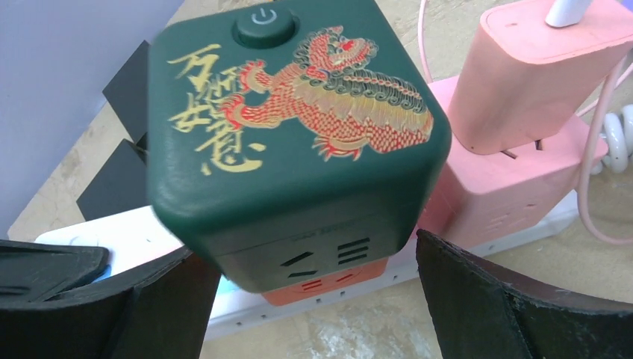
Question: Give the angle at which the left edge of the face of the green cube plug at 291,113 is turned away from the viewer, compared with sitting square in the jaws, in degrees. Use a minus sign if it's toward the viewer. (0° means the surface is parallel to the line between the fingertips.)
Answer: 2

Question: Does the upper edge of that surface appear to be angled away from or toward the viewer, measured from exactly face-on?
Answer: away

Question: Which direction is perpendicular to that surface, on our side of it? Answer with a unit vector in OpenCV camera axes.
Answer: x=-0.05, y=-0.42, z=-0.91

